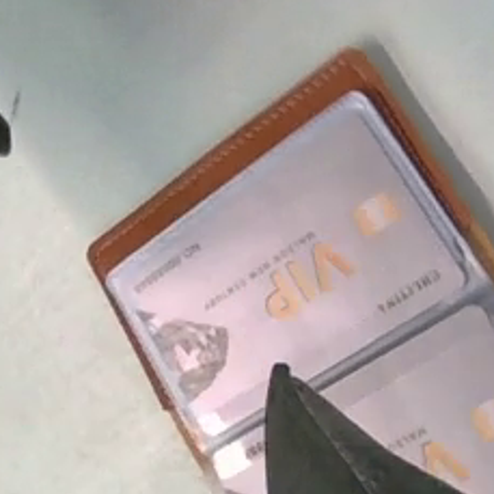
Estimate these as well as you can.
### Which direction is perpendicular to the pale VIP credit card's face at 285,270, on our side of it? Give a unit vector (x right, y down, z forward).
x=-0.42, y=-0.03, z=-0.91

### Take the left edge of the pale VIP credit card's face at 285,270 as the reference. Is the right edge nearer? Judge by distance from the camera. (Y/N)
Y

